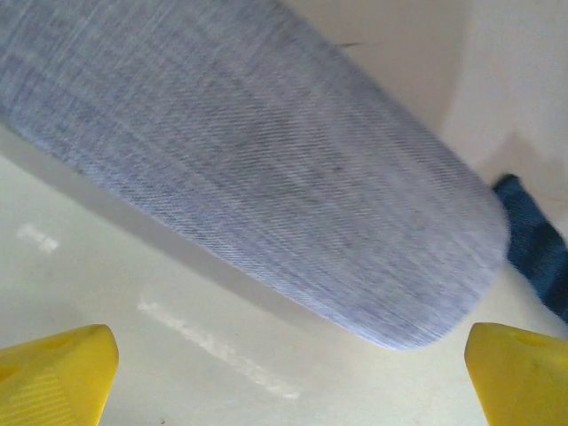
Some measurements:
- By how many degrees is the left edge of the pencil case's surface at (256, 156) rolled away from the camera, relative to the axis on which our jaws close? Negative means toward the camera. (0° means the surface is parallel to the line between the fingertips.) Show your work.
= Normal (right, down, forward): x=0.18, y=0.20, z=-0.96
Line between the fingertips: x=1.00, y=-0.01, z=-0.02
Result: -12
